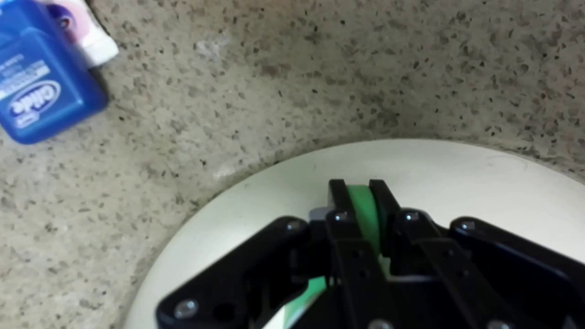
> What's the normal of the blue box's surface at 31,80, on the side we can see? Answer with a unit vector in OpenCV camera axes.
[0.11, 0.16, -0.98]
